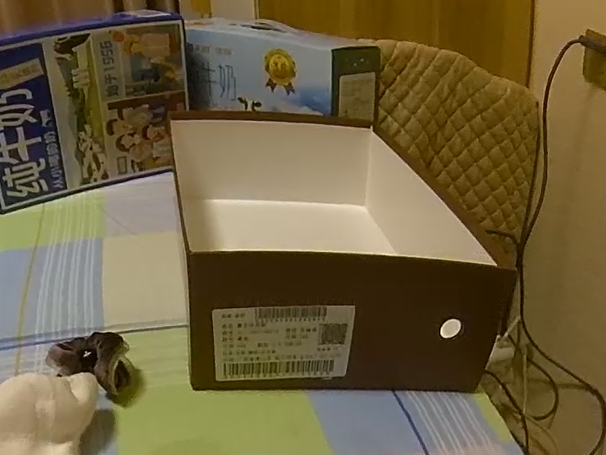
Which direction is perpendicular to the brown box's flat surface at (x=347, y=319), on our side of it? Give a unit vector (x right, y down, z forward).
[0.22, 0.44, -0.87]
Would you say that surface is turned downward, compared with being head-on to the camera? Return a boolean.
True
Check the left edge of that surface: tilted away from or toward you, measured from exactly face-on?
Toward me.
